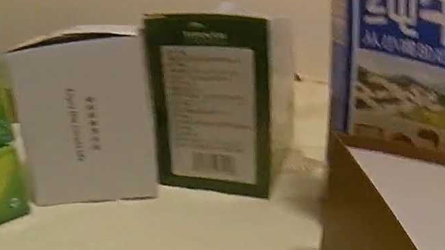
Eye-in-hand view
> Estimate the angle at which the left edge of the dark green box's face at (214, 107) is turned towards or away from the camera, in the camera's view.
13 degrees away from the camera
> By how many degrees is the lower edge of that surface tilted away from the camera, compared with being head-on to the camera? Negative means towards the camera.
12
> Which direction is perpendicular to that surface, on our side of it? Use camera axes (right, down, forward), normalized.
[-0.20, 0.23, -0.95]
